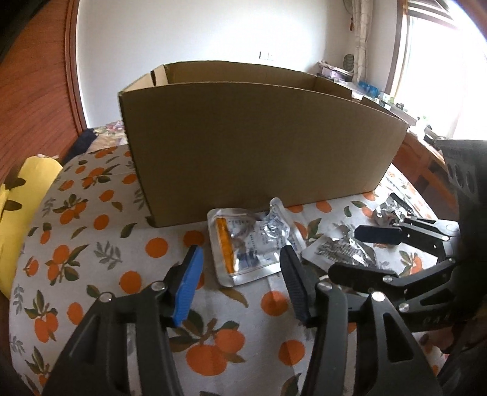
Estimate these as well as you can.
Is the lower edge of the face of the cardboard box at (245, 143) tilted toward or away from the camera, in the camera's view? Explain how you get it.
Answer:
Normal (right, down, forward): (0.28, 0.72, -0.63)
Result: Away
